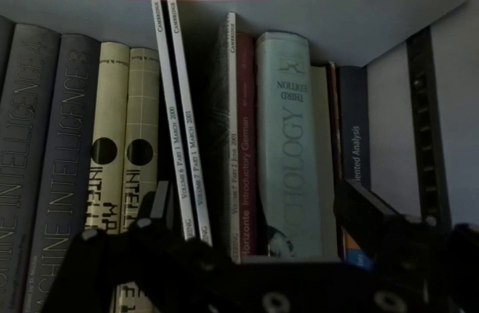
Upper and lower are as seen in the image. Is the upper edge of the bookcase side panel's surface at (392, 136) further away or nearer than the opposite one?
Further away.
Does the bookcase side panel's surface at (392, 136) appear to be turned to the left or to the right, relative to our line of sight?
Left.
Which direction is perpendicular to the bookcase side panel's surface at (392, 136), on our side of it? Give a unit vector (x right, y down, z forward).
(-0.96, -0.09, -0.27)
